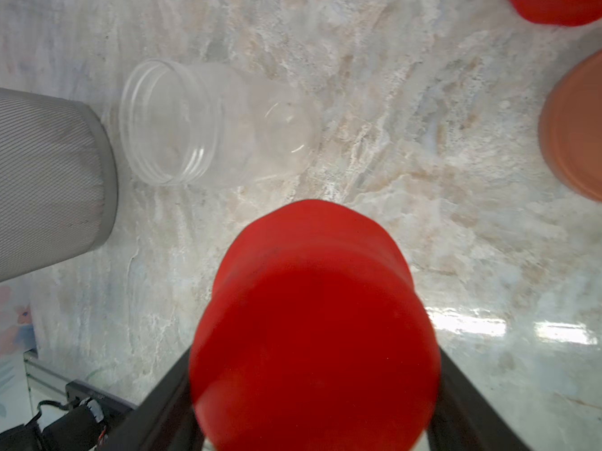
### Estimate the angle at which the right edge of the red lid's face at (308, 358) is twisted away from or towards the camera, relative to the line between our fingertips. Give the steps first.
Normal (right, down, forward): x=-0.04, y=0.27, z=-0.96
Line between the fingertips: x=1.00, y=0.01, z=-0.07
Result: 2 degrees away.

